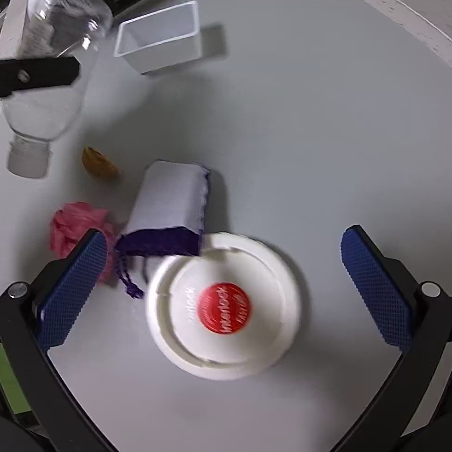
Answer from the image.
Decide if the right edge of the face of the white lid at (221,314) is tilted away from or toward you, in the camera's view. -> toward me
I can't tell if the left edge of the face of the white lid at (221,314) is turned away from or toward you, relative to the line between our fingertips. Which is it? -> away from me
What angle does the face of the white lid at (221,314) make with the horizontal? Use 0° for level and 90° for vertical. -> 2 degrees
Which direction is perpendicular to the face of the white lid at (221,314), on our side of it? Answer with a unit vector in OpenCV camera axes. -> [-0.17, -0.19, -0.97]
